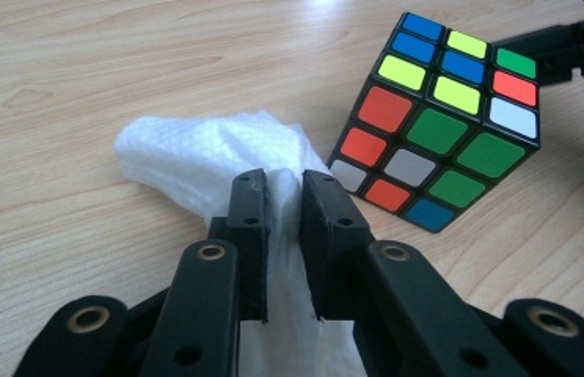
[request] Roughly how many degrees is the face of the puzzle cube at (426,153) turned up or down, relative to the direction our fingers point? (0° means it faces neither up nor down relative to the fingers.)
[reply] 33 deg down
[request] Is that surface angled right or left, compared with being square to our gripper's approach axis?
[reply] left
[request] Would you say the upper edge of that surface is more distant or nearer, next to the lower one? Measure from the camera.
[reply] nearer
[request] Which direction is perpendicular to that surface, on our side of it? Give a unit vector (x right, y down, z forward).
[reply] [-0.38, 0.68, -0.62]
